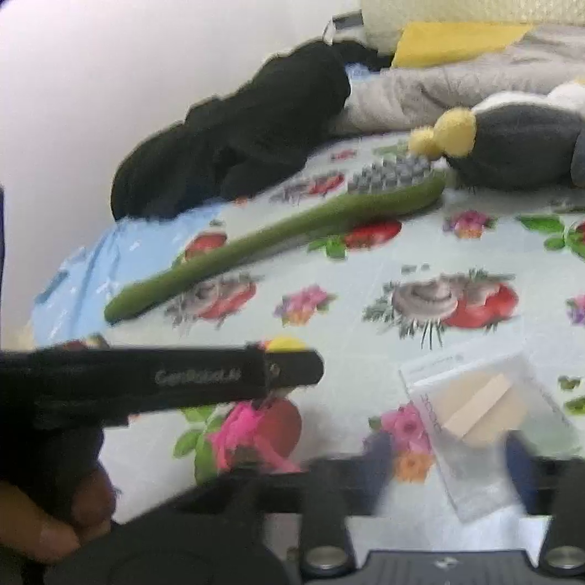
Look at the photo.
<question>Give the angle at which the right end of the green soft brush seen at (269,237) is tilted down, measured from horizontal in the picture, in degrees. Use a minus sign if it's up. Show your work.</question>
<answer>Ends: right (444,173); left (106,321)
Result: -24</answer>
